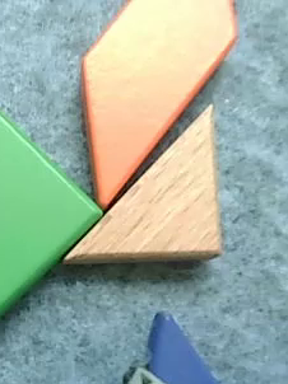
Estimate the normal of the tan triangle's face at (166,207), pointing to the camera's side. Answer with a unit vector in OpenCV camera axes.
x=0.20, y=-0.29, z=-0.94
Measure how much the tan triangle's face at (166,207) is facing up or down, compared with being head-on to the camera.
16° up
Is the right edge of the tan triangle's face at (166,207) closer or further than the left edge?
further
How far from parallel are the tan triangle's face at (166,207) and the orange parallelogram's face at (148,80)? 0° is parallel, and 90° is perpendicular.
3°
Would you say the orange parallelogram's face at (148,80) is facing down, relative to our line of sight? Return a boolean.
false
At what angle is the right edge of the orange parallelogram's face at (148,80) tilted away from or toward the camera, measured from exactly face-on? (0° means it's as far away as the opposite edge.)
10° away from the camera
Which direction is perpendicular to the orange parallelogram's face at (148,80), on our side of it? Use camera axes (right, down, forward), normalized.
x=0.17, y=-0.25, z=-0.95
